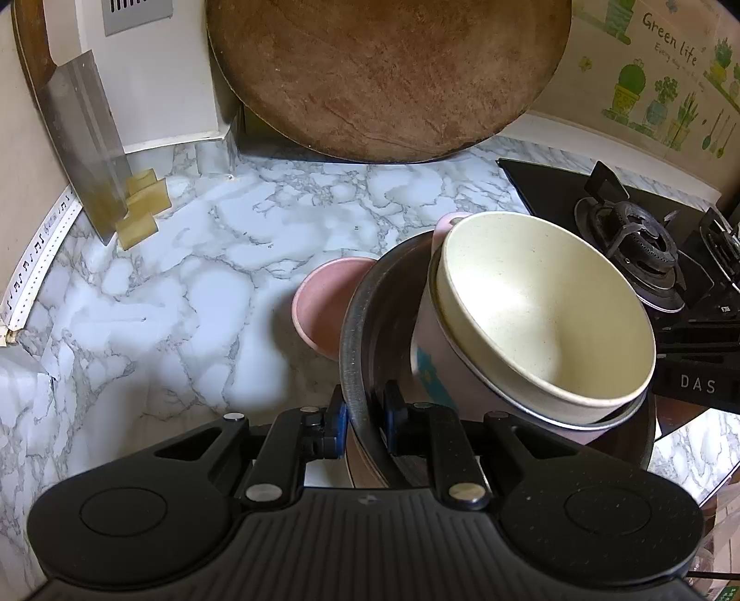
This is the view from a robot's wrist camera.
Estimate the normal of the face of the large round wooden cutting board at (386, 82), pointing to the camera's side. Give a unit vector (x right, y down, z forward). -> [0.19, 0.83, -0.53]
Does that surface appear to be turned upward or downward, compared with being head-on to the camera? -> Downward
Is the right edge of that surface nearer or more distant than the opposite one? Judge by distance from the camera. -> More distant
